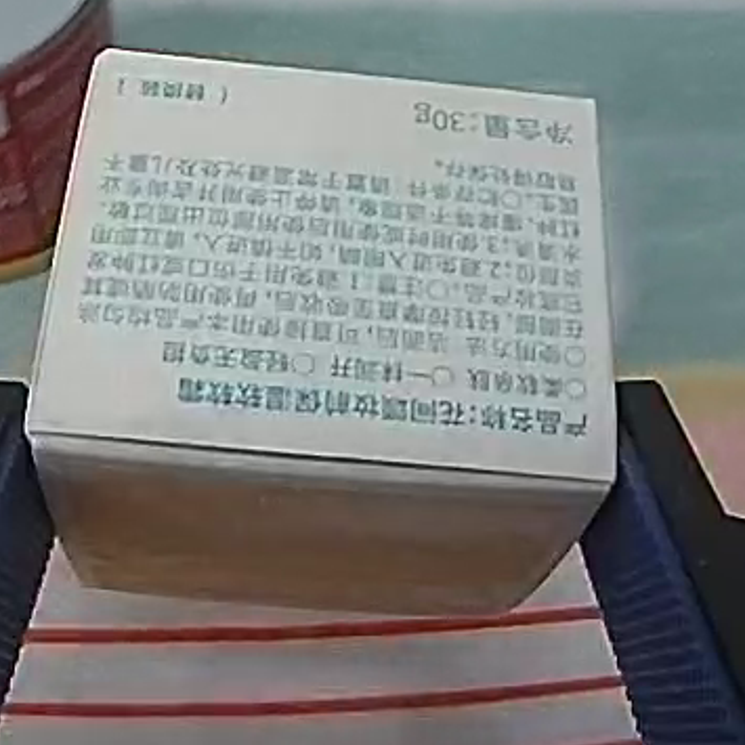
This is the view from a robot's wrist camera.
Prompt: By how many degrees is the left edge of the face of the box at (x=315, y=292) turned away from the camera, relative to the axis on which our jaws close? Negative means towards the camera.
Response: -4

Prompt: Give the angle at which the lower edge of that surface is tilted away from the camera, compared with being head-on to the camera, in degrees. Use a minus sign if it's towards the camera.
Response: -27

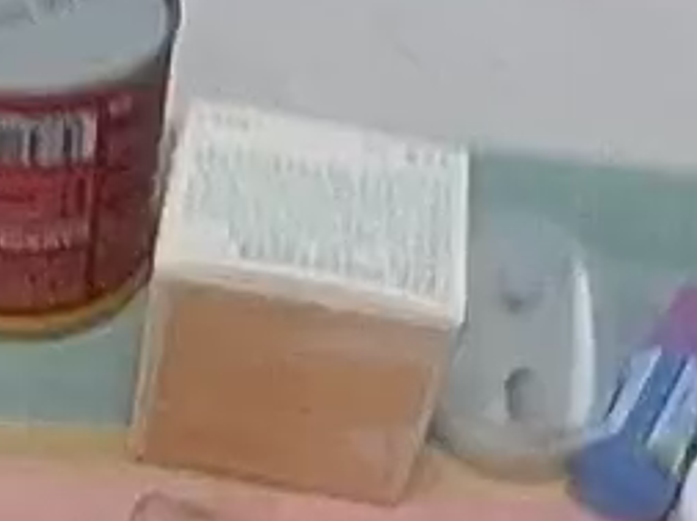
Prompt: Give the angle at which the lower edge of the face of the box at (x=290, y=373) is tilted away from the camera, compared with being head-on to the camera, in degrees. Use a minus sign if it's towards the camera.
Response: 47

